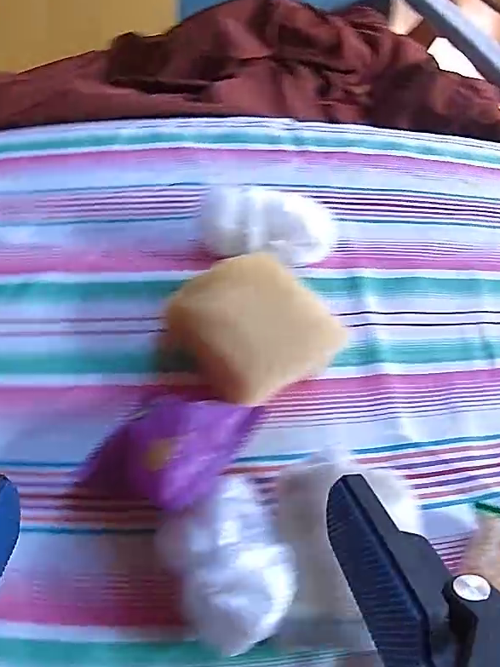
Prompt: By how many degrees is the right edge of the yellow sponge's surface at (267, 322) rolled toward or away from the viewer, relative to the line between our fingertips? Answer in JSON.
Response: {"direction": "toward", "degrees": 2}

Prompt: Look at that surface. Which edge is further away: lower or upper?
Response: The upper edge

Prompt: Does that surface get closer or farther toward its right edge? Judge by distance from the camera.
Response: Farther

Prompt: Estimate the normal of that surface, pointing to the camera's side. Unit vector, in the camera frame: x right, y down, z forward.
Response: x=0.10, y=-0.50, z=-0.86

